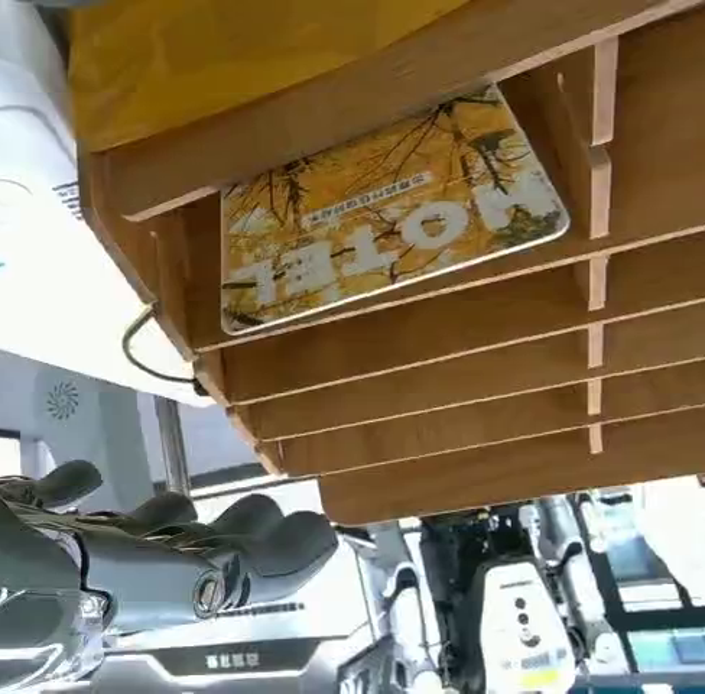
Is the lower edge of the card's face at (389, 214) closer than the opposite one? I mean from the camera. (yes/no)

Yes

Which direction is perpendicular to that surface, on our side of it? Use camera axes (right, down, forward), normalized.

[-0.27, -0.58, -0.77]

